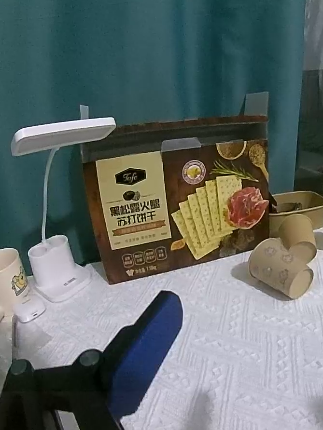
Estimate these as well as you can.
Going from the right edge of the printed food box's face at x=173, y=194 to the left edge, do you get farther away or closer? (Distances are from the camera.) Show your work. Normal (right, down, forward): [0.16, 0.31, -0.94]
Result: closer
